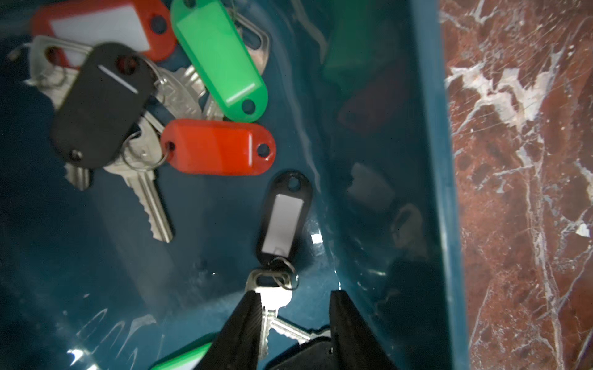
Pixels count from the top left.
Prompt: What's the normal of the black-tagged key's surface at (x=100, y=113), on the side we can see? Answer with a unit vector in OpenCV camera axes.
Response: x=0.20, y=0.24, z=-0.95

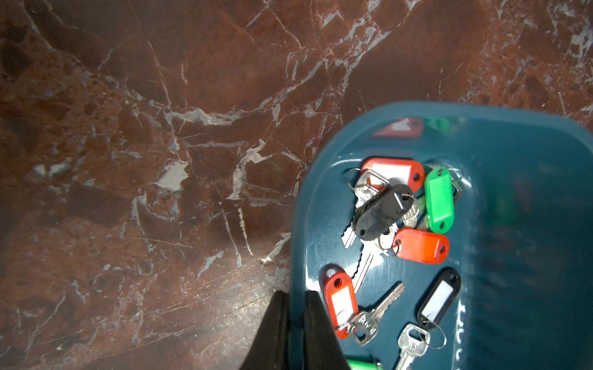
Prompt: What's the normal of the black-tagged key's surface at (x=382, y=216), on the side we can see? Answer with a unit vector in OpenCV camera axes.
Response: x=0.15, y=0.09, z=-0.99

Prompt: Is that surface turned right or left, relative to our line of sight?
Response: right

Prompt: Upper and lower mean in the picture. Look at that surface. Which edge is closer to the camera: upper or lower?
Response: upper

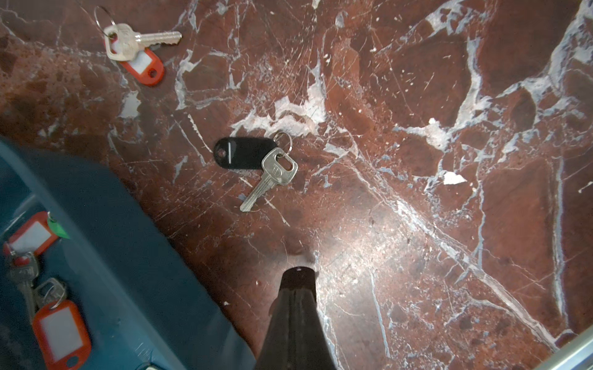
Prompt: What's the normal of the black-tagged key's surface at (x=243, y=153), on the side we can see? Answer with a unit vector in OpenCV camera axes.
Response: x=0.00, y=0.04, z=-1.00

